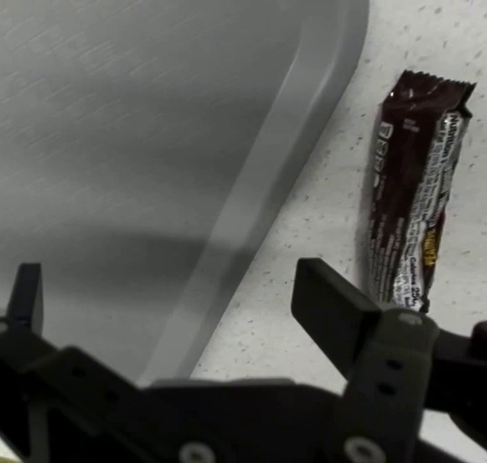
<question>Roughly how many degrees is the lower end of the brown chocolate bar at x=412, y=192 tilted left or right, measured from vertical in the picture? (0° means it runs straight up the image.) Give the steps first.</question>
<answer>Ends: lower x=398, y=308; upper x=428, y=69
Result: Left by 7°.</answer>
